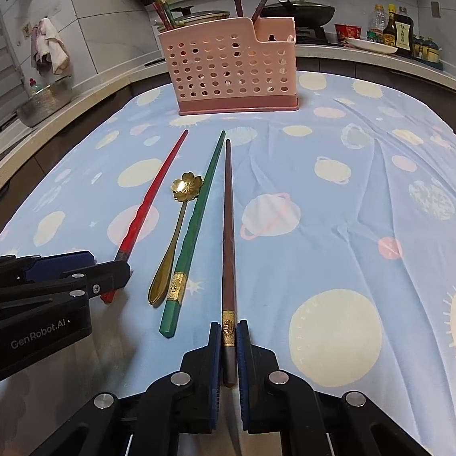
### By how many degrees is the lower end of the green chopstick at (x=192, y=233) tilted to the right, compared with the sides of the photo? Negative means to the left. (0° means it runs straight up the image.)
-16

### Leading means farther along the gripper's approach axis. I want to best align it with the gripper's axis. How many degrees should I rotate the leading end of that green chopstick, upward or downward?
Turn it downward by 41 deg

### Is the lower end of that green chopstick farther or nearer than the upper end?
Nearer

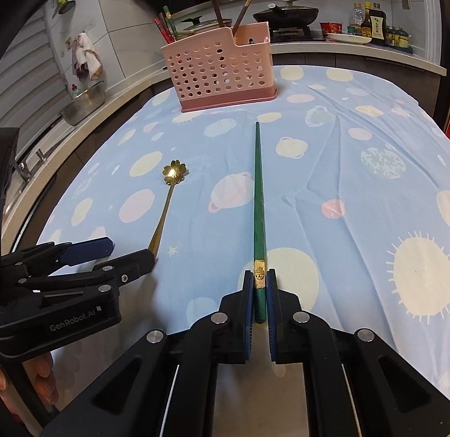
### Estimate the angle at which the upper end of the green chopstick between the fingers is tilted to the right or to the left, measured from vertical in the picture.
To the left by 1 deg

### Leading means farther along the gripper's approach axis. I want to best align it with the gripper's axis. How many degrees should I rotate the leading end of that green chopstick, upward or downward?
Turn it downward by 37 deg

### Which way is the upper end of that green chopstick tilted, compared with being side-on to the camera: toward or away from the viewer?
Away from the viewer

